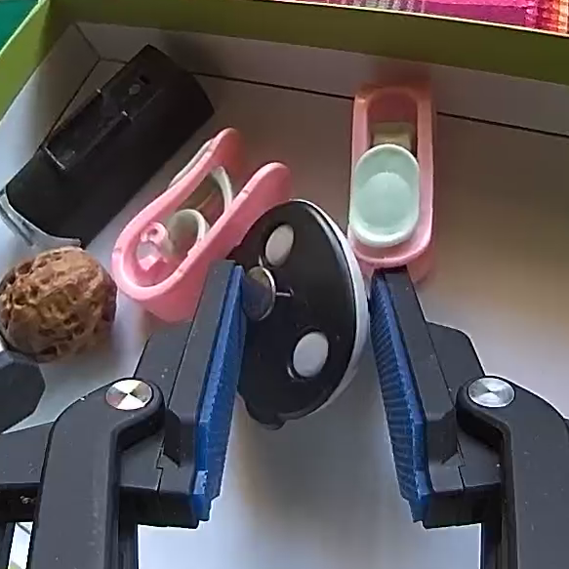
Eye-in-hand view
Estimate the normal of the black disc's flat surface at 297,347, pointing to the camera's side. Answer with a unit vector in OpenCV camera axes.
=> (-0.54, 0.08, -0.84)
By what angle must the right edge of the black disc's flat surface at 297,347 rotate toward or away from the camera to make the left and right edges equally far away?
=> Turn it 32° away from the camera.
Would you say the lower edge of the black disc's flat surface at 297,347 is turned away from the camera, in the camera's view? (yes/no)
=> Yes.
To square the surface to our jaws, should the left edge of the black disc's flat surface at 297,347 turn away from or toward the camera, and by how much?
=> Turn it 31° toward the camera.
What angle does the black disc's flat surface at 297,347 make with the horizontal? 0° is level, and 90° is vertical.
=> 30°.
